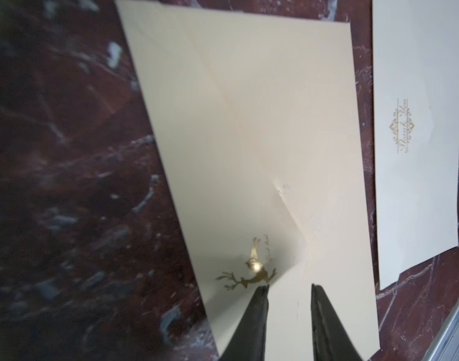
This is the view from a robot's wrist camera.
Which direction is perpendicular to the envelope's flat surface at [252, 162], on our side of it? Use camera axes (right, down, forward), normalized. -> x=0.19, y=0.11, z=-0.98
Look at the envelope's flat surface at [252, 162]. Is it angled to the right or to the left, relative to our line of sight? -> Right.
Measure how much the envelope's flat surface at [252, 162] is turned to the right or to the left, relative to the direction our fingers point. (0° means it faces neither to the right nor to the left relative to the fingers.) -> 28 degrees right.
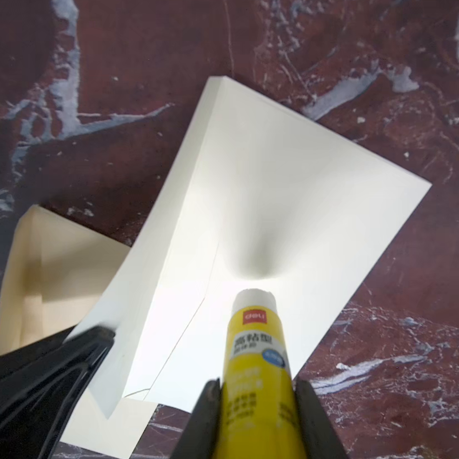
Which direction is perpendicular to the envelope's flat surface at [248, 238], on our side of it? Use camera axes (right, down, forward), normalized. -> x=-0.12, y=0.45, z=-0.88
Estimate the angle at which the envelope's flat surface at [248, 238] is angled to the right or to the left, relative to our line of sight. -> 4 degrees left.
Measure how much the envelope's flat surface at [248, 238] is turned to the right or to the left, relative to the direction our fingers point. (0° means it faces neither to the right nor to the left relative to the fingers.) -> 2 degrees left.
